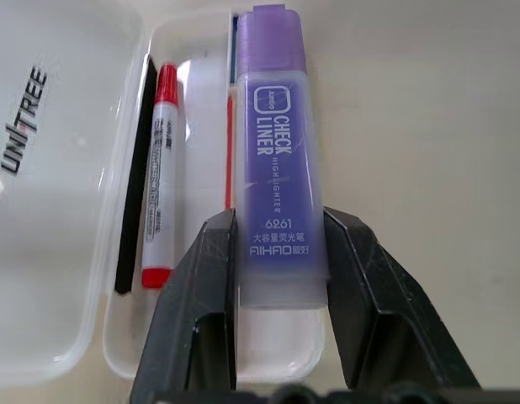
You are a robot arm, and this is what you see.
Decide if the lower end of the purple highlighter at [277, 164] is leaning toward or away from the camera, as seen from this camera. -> toward
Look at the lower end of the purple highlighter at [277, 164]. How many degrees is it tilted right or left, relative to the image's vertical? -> 5° right
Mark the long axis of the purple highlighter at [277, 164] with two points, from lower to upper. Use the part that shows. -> [288, 309] and [264, 5]
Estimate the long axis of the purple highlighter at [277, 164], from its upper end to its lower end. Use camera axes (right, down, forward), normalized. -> [0.05, 0.90, -0.44]
